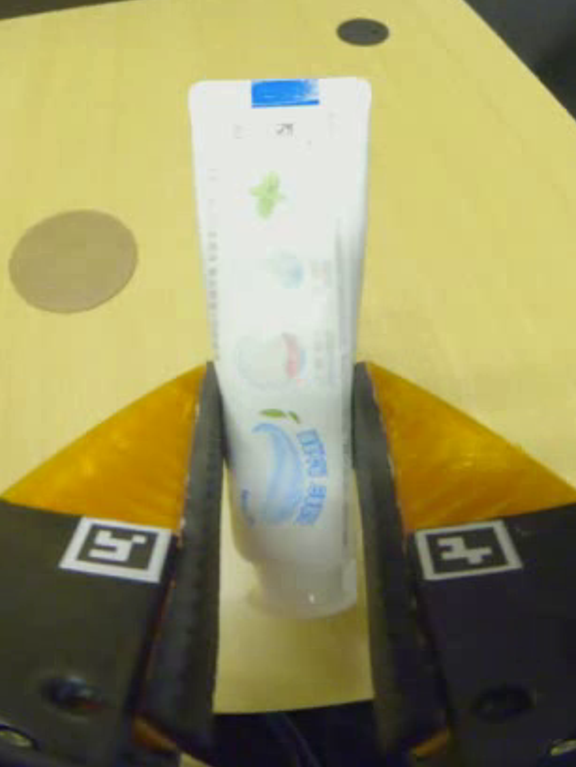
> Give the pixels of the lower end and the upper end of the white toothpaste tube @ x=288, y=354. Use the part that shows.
x=298, y=620 and x=281, y=79
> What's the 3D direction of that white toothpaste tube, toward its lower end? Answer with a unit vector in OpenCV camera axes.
(0.02, 0.89, 0.46)
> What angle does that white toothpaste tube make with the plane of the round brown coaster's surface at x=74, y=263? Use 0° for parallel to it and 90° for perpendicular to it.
49 deg
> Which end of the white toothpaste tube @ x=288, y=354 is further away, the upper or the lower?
lower
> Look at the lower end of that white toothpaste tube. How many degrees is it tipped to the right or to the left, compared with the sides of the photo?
2 deg right
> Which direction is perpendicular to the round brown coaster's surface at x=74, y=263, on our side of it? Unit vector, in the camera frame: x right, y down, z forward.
(-0.04, -0.37, -0.93)
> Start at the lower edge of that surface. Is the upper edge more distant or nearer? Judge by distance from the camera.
more distant
